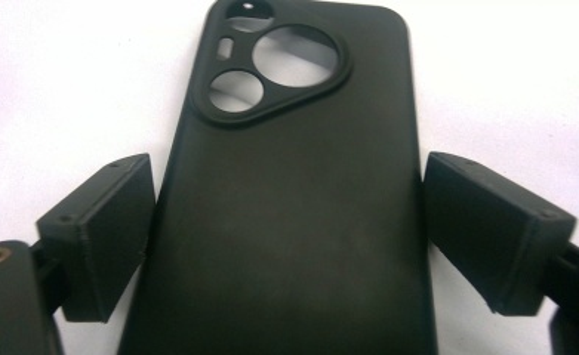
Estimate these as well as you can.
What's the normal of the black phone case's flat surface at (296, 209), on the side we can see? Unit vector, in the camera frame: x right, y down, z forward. x=0.07, y=-0.43, z=-0.90
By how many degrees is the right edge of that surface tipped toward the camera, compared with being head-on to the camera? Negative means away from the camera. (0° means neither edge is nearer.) -6
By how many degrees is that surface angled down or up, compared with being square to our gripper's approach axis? Up by 44 deg.
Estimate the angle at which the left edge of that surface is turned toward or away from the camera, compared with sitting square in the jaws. Away by 1 deg.
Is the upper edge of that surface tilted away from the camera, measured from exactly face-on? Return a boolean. True
